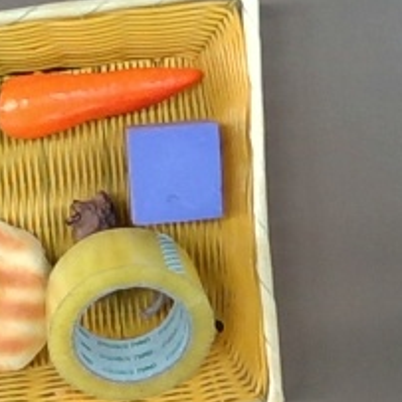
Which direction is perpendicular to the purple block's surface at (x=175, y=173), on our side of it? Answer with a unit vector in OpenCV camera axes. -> (0.05, 0.13, -0.99)
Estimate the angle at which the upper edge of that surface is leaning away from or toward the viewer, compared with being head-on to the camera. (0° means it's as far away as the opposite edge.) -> toward by 5 deg
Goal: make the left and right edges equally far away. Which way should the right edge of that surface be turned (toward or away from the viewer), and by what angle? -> turn it toward the viewer by 1 deg
